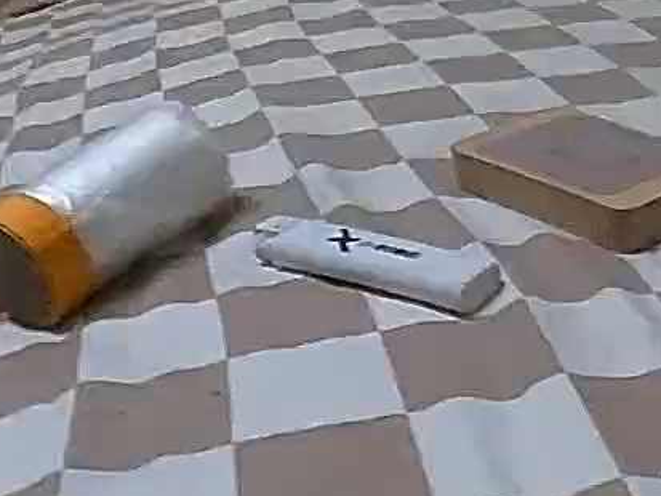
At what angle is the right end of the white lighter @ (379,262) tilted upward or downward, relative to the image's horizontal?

down by 13 deg

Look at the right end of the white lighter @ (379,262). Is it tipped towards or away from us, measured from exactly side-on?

towards

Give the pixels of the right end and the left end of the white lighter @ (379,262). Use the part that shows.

(501,294) and (255,237)

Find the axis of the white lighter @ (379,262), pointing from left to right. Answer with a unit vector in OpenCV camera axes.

x=0.78, y=0.14, z=-0.61

